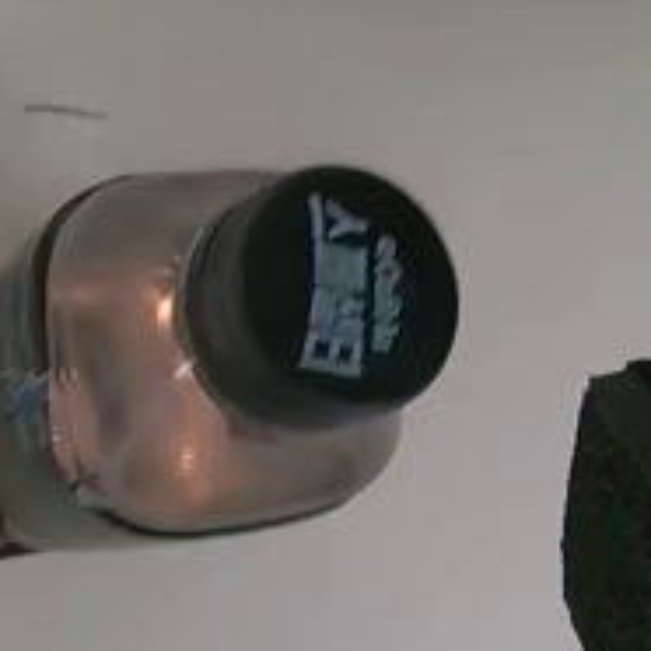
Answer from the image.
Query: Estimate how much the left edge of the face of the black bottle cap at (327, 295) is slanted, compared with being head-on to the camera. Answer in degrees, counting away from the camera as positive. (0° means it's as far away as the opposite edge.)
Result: -29
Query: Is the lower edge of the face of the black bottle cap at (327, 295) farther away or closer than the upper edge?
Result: Closer
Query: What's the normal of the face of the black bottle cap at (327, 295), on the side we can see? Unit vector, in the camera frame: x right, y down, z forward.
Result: [0.46, -0.22, -0.86]
